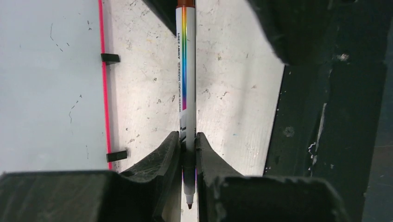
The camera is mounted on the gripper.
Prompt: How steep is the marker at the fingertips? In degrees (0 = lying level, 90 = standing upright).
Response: 18°

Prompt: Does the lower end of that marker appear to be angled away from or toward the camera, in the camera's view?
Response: away

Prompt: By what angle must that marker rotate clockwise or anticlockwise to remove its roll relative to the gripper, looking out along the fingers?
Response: turn it clockwise by 1°

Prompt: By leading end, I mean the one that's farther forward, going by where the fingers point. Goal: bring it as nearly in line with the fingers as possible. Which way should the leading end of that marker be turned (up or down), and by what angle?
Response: turn it down by 53°

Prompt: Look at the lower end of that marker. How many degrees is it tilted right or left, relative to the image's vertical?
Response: right by 1°

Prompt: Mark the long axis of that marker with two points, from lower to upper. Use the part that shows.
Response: (189,208) and (185,0)

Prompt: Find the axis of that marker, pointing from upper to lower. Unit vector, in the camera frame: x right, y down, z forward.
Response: x=0.01, y=0.98, z=0.22

